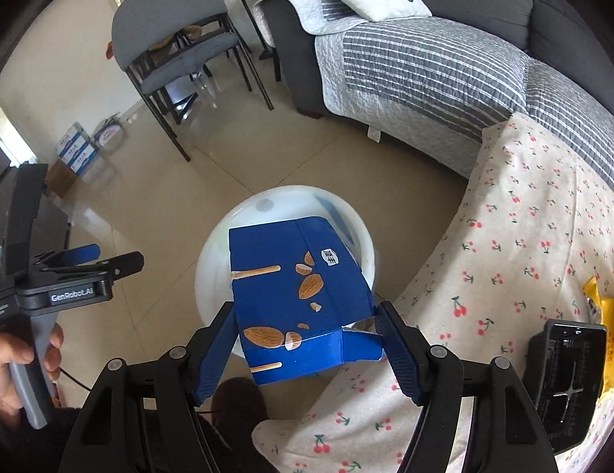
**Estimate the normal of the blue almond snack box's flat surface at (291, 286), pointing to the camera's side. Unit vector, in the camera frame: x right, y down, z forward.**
x=0.05, y=-0.77, z=-0.64

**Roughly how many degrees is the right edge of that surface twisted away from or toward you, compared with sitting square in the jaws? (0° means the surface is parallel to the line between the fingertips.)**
3 degrees away from me

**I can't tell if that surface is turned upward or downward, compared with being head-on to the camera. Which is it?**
upward

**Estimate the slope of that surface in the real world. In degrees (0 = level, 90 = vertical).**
25 degrees

